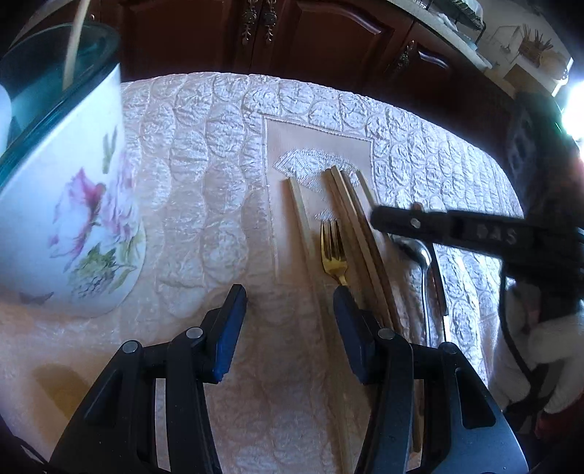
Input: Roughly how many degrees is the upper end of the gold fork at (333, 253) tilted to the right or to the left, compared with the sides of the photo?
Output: 11 degrees to the left
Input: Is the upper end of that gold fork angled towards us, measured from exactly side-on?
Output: No
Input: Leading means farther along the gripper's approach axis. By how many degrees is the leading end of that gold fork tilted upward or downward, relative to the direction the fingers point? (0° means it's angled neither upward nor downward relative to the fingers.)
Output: 51 degrees upward
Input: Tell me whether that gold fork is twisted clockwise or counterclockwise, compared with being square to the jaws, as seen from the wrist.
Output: Counterclockwise
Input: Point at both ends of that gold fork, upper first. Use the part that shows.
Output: (326, 220) and (339, 287)
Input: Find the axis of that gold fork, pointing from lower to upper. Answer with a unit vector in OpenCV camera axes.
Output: [-0.12, -0.91, 0.41]
